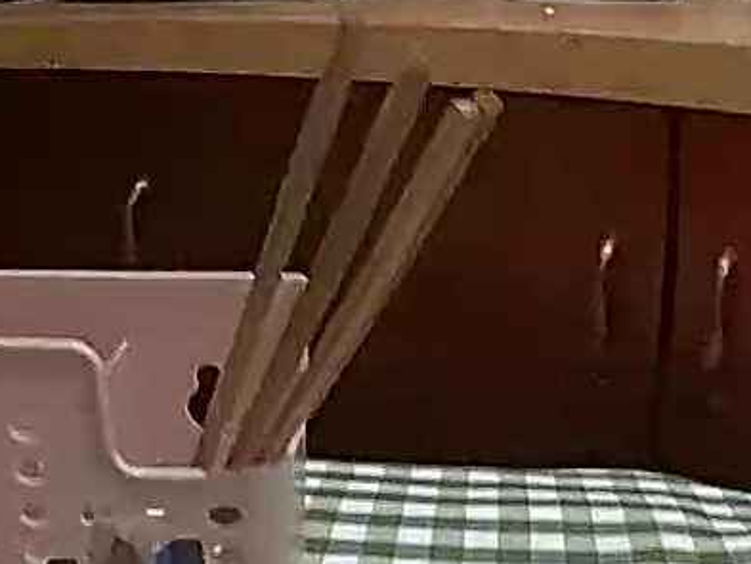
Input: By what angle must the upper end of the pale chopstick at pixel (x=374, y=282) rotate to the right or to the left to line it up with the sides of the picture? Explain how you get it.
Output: Ends: upper (x=483, y=89); lower (x=261, y=474)
Result: turn it to the left by 30°
